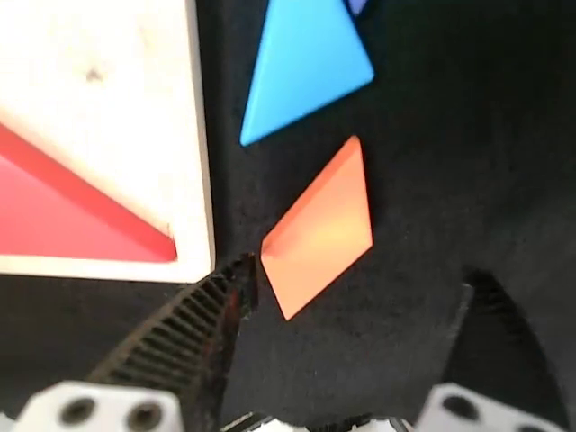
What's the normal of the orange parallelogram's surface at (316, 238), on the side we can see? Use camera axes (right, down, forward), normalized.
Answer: (-0.04, 0.64, -0.76)
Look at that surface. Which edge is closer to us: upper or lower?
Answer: Upper
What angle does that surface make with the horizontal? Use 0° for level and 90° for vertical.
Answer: 4°
